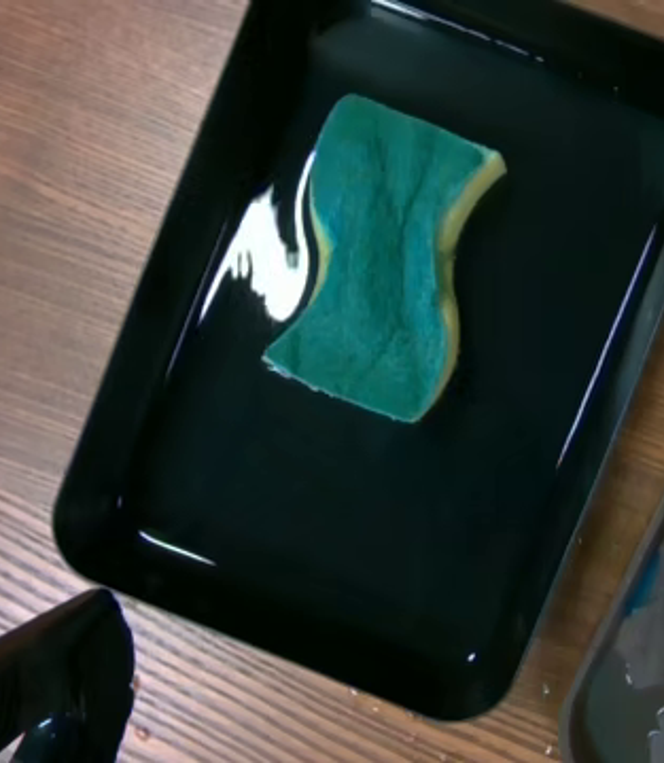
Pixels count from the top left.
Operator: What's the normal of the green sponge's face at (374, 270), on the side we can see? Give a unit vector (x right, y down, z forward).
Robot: x=-0.23, y=0.04, z=-0.97
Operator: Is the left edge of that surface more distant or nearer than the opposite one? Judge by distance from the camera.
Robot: More distant.
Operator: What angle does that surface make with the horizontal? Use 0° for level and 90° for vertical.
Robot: 2 deg.
